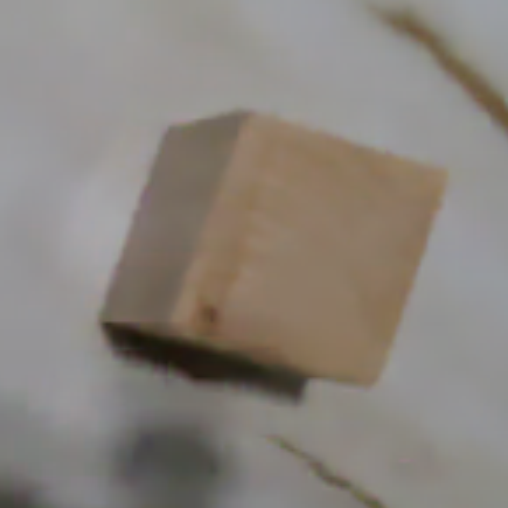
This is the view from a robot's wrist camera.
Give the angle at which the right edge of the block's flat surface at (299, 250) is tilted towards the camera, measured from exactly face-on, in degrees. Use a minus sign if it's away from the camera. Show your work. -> Normal (right, down, forward): (0.40, 0.01, -0.91)
Result: -25
